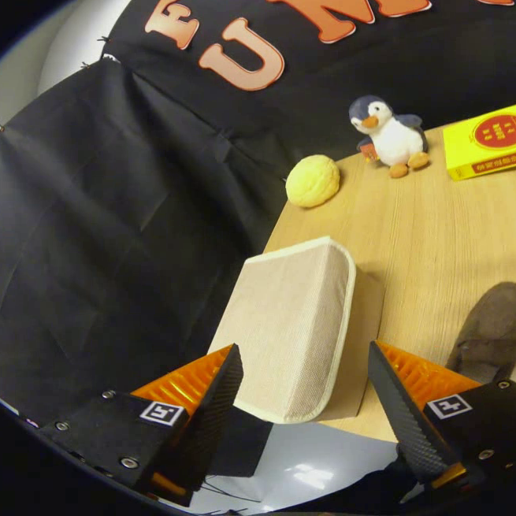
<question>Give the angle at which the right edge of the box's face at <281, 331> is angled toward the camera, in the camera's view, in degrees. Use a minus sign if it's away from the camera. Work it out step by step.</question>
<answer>Normal (right, down, forward): (-0.75, -0.47, -0.47)
Result: 47</answer>
